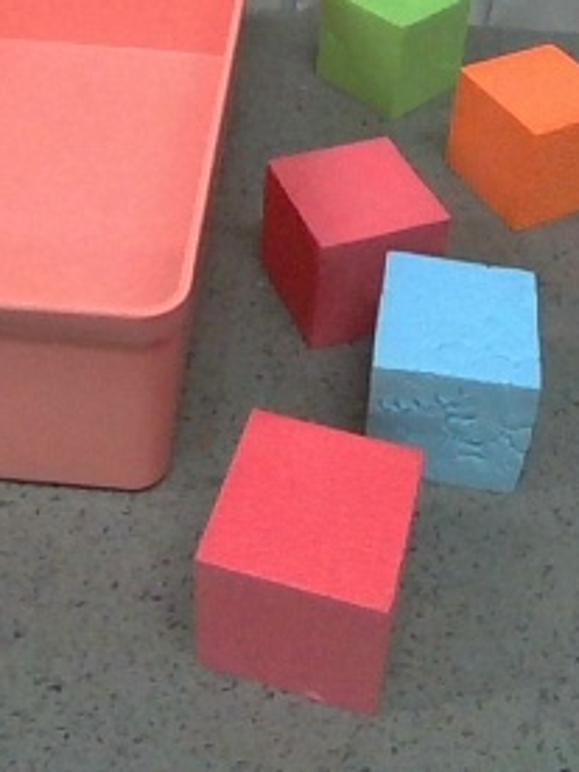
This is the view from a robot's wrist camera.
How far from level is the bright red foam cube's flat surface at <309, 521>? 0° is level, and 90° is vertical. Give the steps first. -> Normal (right, down, forward): (0.05, -0.67, -0.74)
Up: (0.06, -0.68, -0.73)
Result: 1 degree
